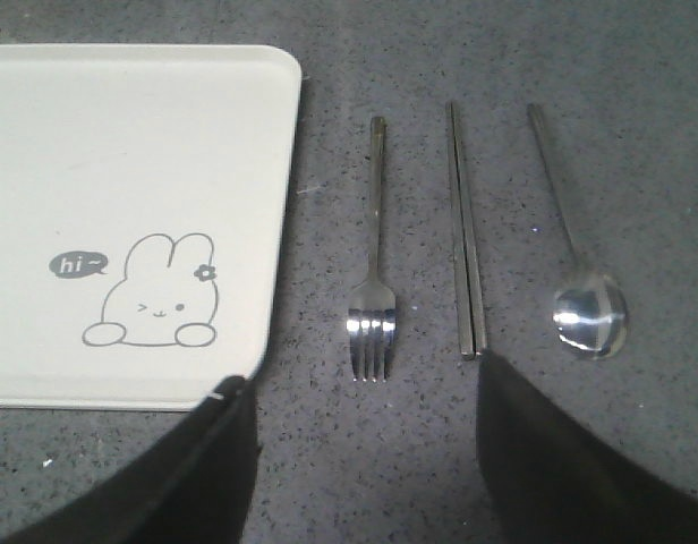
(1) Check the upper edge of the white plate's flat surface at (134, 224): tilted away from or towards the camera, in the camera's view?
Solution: Away
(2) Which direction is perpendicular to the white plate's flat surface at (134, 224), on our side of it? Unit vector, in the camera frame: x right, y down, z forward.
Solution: x=-0.04, y=-0.54, z=-0.84
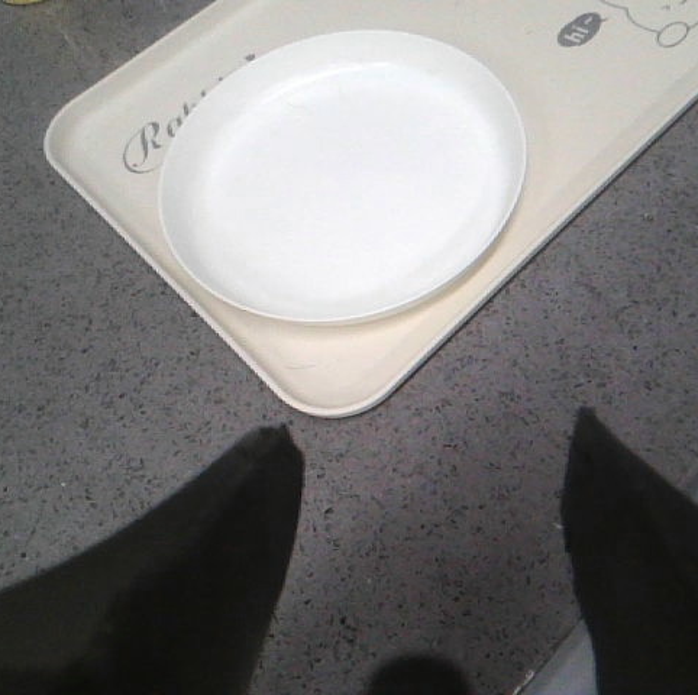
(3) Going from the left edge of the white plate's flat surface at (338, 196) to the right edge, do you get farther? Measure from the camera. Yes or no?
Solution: No
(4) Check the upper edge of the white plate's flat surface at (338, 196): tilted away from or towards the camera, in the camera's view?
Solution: Away
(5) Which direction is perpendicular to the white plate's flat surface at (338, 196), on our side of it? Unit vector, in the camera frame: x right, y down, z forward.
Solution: x=-0.22, y=-0.43, z=-0.88
